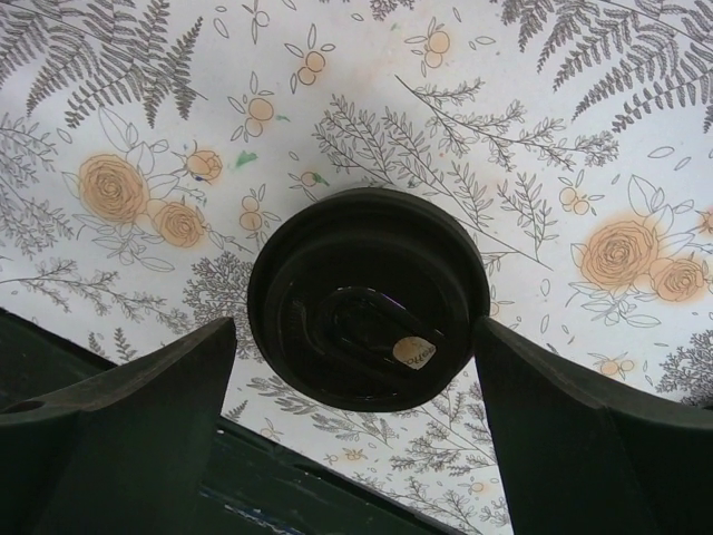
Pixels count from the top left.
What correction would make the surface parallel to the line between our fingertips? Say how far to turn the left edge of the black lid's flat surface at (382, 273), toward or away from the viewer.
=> Turn it toward the viewer by 4 degrees.
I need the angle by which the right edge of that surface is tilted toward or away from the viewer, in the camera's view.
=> Toward the viewer by 2 degrees.
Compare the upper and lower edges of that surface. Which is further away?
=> The lower edge.
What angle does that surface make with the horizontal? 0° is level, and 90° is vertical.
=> 2 degrees.
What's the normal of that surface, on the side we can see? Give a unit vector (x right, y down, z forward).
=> (-0.08, 0.39, -0.92)
